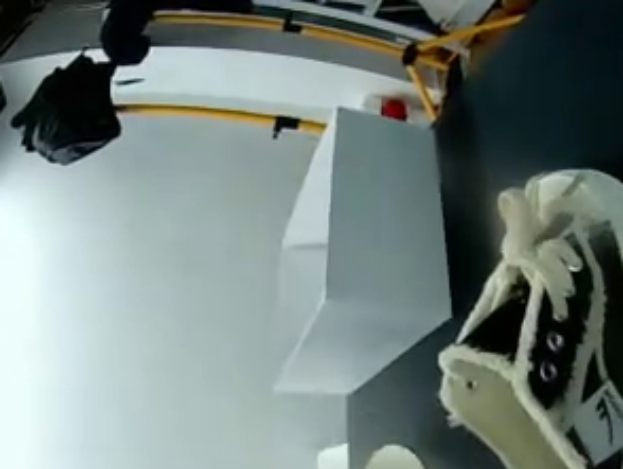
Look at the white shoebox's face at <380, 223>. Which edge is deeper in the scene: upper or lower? Upper
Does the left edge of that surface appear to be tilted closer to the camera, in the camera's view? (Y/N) Y
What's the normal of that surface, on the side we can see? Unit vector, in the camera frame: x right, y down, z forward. x=0.24, y=-0.53, z=-0.82
